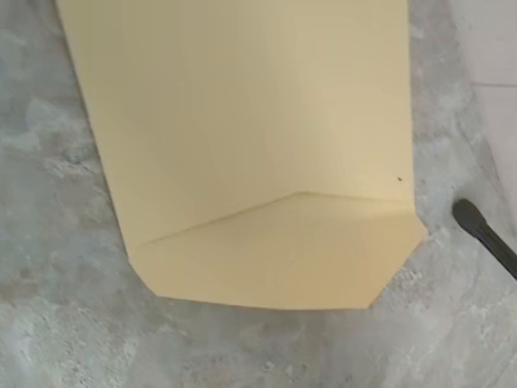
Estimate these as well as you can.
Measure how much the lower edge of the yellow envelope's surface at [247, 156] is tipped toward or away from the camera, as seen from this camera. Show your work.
Normal (right, down, forward): (0.64, 0.04, -0.77)
Result: 1° away from the camera
